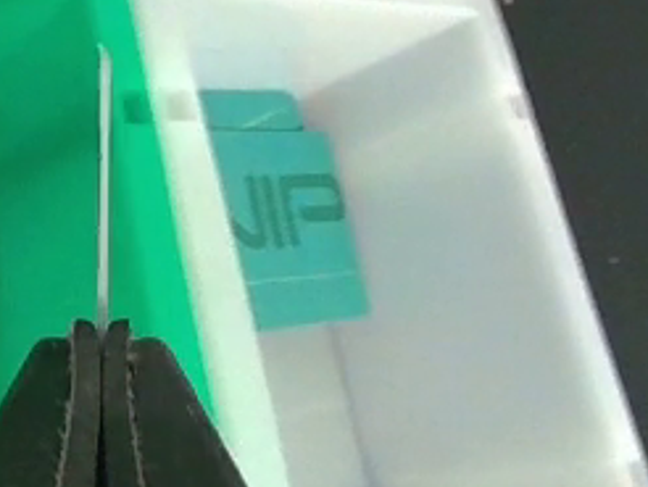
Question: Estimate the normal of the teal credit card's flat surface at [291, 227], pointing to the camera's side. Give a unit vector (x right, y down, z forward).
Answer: [0.69, -0.22, -0.69]

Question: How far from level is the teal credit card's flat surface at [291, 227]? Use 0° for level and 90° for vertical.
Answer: 2 degrees

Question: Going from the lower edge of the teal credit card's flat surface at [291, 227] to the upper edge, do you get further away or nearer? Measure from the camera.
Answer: Further away

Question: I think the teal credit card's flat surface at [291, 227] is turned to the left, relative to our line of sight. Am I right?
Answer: No

